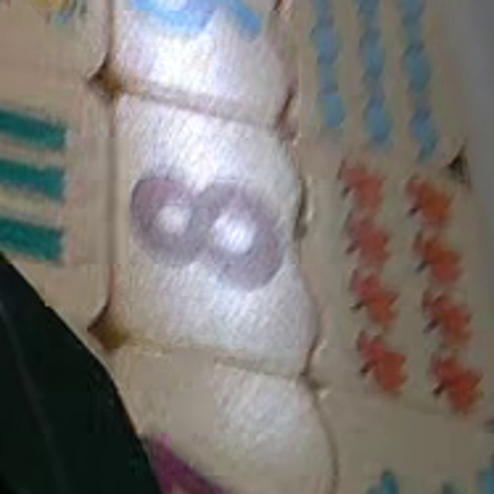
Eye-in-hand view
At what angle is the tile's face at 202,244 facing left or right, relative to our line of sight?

34 deg right

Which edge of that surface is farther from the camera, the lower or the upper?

Upper

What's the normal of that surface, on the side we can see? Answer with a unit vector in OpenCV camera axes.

x=0.55, y=-0.33, z=-0.76

